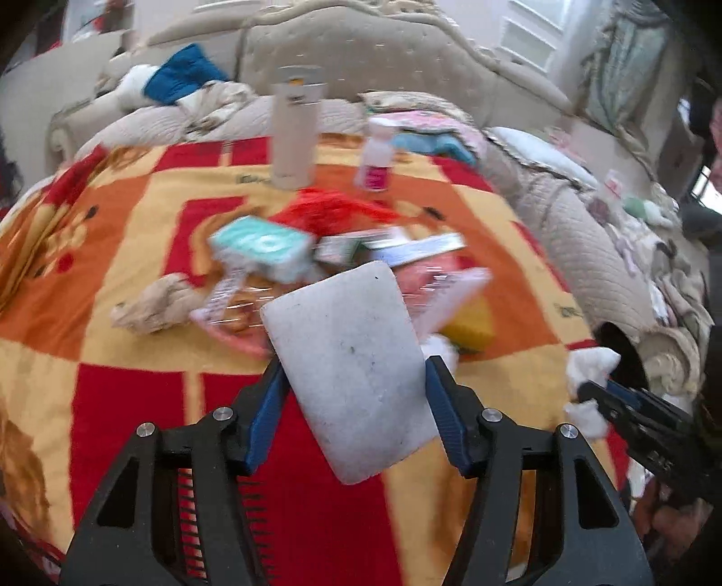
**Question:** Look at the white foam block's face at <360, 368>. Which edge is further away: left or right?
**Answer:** right

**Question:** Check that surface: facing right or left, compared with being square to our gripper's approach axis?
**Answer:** right

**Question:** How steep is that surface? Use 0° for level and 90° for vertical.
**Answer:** 31 degrees

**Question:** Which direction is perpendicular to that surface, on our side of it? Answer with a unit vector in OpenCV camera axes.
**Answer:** x=0.33, y=-0.14, z=-0.93

